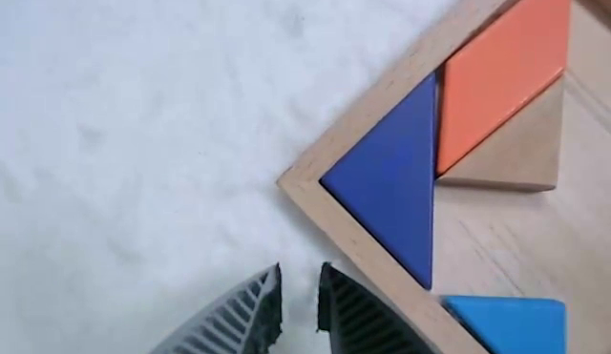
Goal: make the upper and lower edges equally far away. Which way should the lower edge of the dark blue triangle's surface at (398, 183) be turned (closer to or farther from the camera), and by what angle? turn it 4 degrees farther from the camera
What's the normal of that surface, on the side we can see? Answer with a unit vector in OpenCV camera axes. [-0.10, -0.09, -0.99]
